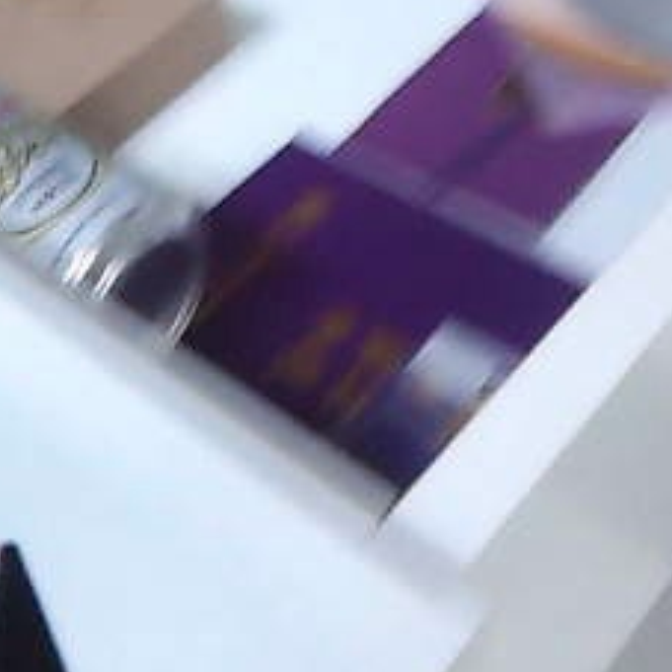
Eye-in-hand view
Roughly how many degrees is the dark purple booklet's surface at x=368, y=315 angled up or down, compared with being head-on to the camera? up by 42 deg
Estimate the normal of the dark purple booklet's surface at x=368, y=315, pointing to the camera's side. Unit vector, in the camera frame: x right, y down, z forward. (-0.02, -0.65, -0.76)
